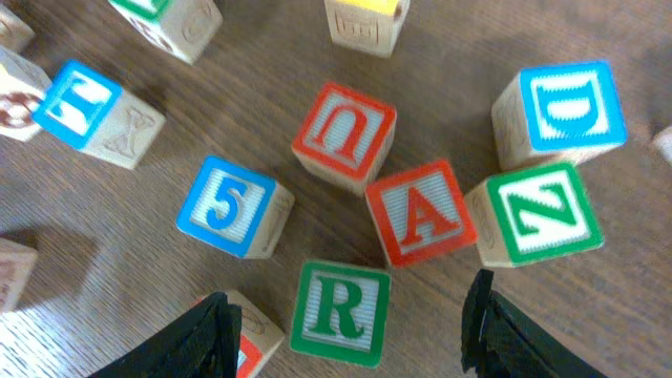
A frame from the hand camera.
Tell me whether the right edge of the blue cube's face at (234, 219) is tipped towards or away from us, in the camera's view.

Towards.

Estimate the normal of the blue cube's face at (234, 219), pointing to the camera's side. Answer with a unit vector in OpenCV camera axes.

x=-0.11, y=-0.18, z=-0.98

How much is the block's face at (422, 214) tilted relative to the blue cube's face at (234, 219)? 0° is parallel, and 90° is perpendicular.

1°.

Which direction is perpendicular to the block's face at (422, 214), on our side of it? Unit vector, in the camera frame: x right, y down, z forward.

x=-0.10, y=-0.18, z=-0.98

